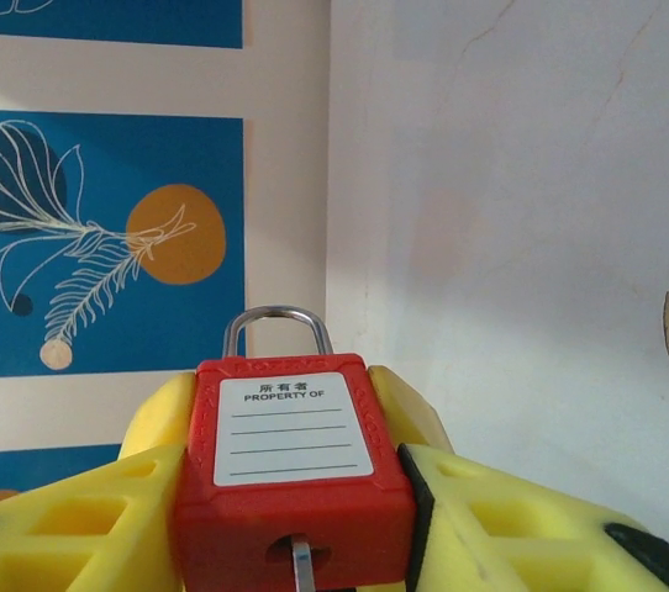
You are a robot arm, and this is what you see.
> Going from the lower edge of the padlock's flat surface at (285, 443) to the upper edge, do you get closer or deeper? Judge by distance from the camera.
Deeper.
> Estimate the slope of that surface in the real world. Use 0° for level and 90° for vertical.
86 degrees.
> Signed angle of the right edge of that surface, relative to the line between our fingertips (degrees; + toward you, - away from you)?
0
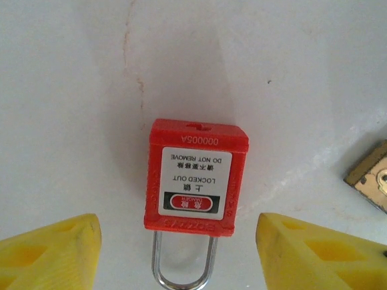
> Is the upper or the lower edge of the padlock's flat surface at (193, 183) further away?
Lower.
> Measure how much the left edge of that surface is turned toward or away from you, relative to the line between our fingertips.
0 degrees.
